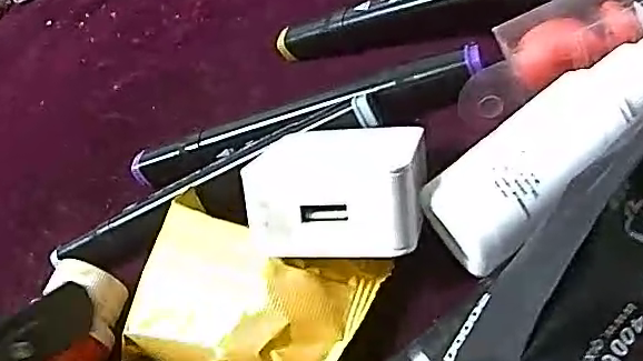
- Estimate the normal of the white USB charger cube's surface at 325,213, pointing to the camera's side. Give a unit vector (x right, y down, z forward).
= [-0.31, 0.11, -0.94]
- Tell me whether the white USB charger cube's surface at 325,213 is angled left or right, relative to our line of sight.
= Left
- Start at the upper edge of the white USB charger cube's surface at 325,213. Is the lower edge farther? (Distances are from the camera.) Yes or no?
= Yes
